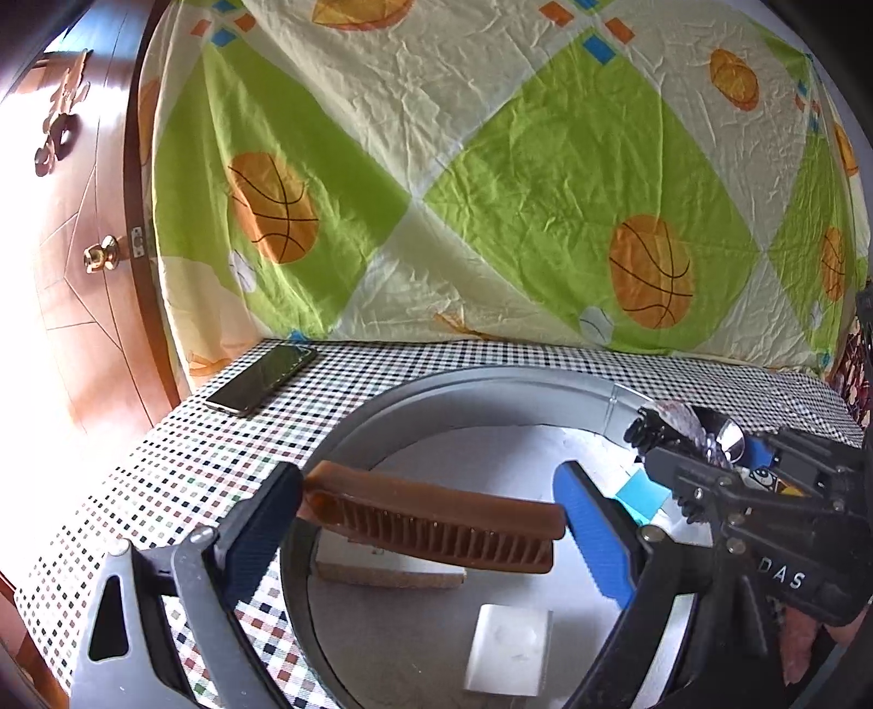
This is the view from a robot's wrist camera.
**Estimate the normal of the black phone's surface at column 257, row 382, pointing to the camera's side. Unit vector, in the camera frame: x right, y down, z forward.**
(-0.01, -0.90, -0.44)

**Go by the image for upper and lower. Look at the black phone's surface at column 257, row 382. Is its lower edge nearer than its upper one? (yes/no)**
yes

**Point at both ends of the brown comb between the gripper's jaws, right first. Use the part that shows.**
column 563, row 544 and column 302, row 485

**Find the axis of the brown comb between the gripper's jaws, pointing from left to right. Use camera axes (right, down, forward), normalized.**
(0.97, 0.15, -0.18)

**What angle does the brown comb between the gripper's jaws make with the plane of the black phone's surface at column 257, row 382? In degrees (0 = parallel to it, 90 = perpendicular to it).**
3 degrees

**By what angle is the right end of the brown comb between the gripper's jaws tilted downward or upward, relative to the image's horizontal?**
13 degrees down

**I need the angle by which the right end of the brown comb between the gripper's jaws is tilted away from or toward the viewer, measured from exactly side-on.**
7 degrees toward

